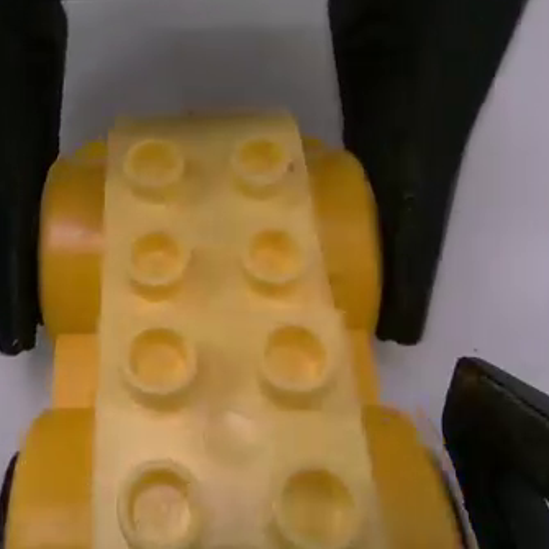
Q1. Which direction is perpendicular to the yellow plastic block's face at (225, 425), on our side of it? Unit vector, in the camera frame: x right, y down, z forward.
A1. [0.07, -0.53, -0.85]

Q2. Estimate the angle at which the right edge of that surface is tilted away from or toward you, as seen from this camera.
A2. 1° away

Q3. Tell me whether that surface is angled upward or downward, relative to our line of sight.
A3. up

